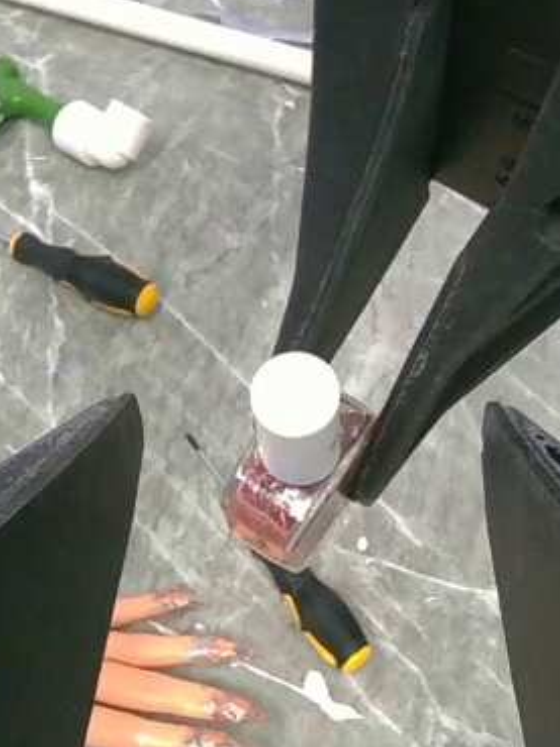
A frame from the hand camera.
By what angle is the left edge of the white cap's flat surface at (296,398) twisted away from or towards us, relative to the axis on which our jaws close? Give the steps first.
Normal (right, down, forward): [-0.05, -0.32, -0.94]
Line between the fingertips: [1.00, 0.01, -0.08]
Result: 1 deg towards us
